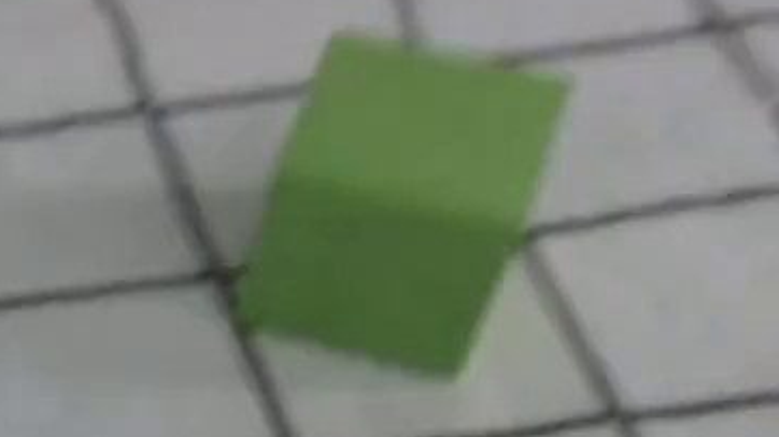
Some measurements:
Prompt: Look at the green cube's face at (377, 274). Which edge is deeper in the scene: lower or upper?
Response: lower

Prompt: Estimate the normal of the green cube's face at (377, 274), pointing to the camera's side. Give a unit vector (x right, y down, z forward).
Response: x=-0.18, y=0.64, z=-0.74

